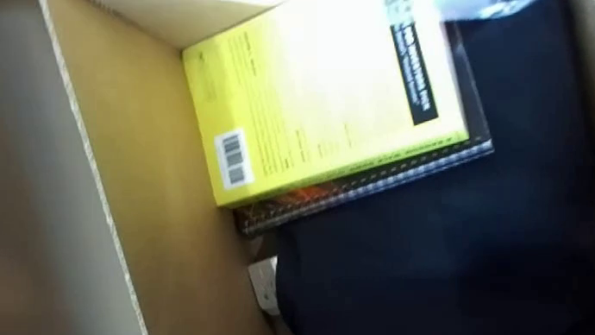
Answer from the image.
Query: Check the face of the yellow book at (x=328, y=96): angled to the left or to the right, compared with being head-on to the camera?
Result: to the left
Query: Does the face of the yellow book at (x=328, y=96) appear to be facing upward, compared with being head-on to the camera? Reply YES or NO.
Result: YES
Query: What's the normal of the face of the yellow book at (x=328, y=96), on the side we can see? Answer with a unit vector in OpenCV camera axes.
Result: [-0.36, -0.15, -0.92]
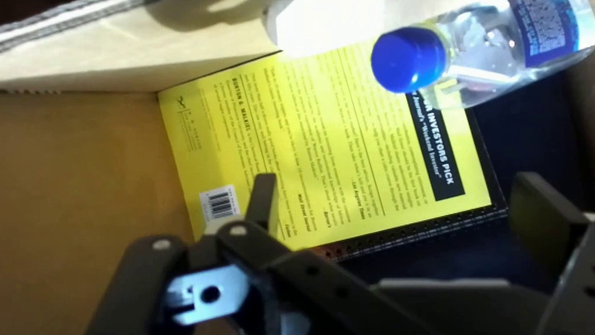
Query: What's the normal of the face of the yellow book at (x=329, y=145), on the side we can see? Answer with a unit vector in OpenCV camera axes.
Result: [-0.20, 0.06, -0.98]
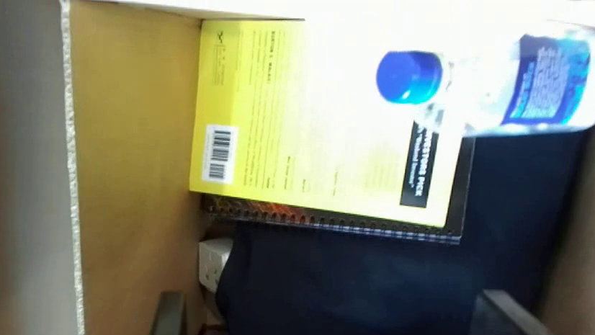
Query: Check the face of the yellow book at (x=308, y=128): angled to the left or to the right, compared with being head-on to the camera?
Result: to the left
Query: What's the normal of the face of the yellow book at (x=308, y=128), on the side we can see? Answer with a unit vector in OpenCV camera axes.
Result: [-0.23, 0.02, -0.97]
